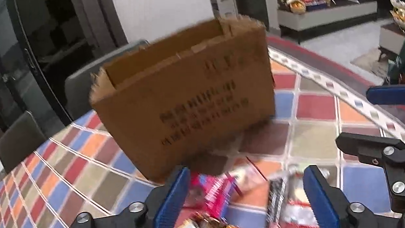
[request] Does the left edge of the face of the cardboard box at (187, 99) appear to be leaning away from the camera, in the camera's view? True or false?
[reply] False
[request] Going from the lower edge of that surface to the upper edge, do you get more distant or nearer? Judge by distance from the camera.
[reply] Nearer
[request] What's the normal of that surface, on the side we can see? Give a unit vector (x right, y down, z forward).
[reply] [0.34, 0.50, -0.80]
